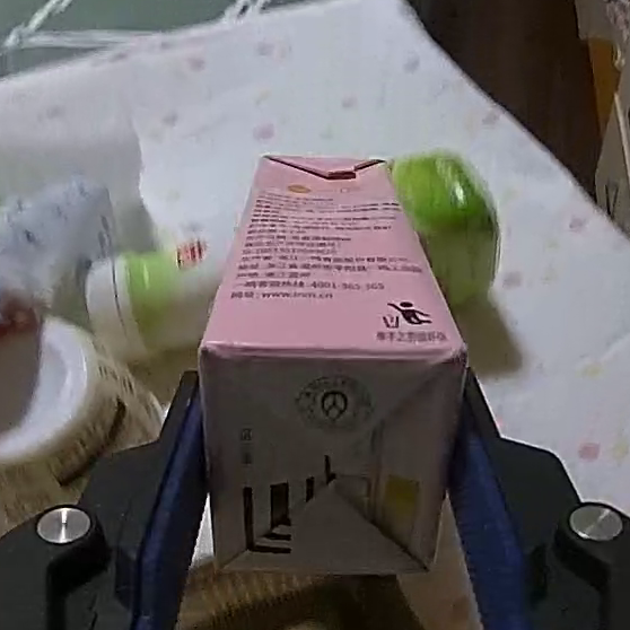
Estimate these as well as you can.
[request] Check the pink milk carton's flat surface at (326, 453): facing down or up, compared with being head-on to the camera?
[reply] down
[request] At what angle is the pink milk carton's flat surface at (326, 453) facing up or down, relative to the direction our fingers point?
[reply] 3° down
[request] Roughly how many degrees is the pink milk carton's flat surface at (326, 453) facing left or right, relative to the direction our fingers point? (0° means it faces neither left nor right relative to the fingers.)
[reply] 1° right
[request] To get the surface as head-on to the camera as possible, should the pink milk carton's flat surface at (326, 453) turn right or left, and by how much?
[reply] turn it 3° left
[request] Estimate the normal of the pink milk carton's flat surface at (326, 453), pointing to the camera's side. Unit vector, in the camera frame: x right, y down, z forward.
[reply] (0.02, 0.43, -0.90)
